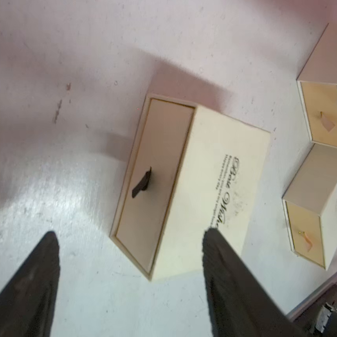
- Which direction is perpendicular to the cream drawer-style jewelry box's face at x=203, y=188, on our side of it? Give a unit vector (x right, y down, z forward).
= (0.65, 0.33, -0.69)
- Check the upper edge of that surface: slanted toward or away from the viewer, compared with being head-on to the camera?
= Toward.
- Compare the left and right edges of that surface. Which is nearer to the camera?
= Left.
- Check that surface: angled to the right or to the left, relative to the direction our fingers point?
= Right.
